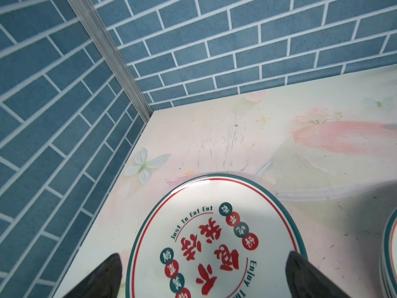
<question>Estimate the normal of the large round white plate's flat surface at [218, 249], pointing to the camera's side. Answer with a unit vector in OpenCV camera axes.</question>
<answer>x=-0.33, y=-0.67, z=-0.67</answer>
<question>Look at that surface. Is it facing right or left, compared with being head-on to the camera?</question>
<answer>Left.</answer>
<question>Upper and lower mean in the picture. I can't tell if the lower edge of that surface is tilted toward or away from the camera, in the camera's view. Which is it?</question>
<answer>Toward.</answer>
